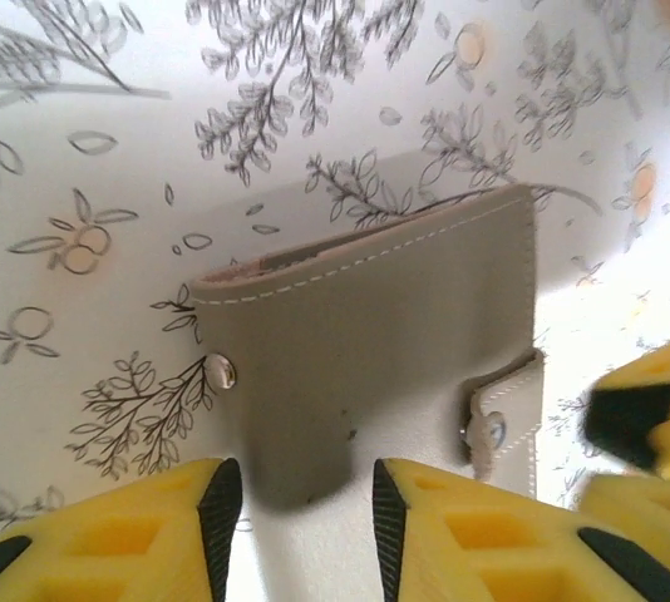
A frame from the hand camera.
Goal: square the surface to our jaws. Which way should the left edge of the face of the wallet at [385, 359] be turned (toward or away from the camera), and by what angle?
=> Turn it away from the camera by 28 degrees
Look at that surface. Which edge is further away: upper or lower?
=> Lower
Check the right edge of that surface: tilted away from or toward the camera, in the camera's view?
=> Away
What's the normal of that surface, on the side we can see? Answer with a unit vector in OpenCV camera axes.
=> x=0.53, y=0.20, z=-0.83
